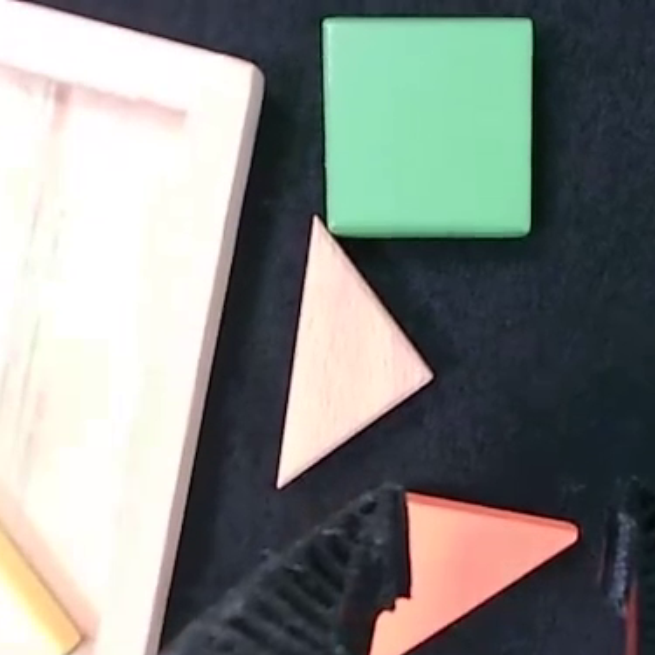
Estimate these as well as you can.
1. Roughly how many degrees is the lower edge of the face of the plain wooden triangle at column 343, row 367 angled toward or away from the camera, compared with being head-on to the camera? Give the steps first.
Normal (right, down, forward): x=-0.12, y=0.03, z=-0.99
Result: 5° away from the camera
